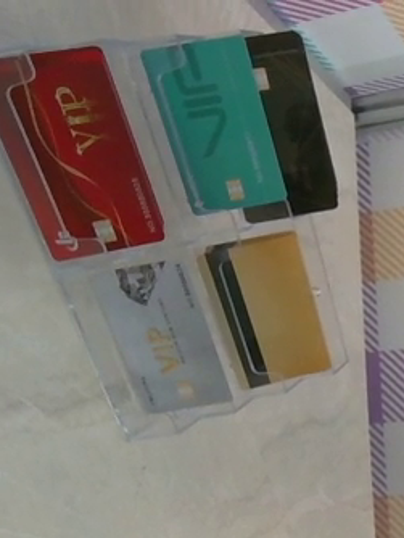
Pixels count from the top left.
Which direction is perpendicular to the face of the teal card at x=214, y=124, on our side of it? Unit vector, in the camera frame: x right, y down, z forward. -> [-0.23, 0.21, -0.95]
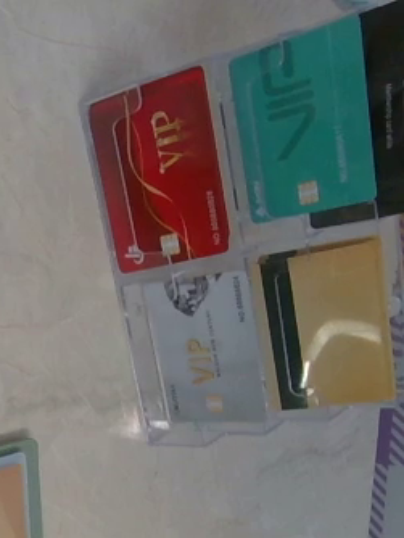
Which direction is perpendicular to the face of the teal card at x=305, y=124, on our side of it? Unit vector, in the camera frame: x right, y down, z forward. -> [-0.14, 0.20, -0.97]
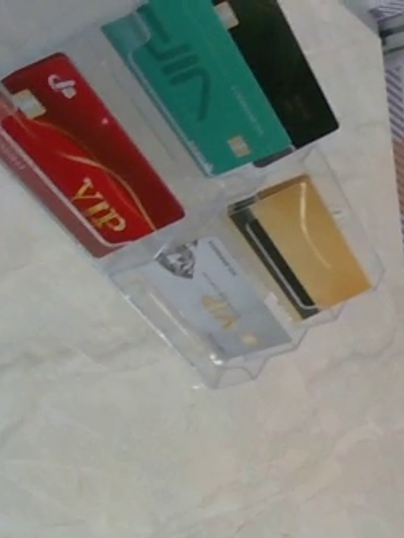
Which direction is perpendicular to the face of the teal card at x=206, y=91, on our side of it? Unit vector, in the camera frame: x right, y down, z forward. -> [-0.16, 0.56, -0.81]
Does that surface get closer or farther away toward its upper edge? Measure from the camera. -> closer
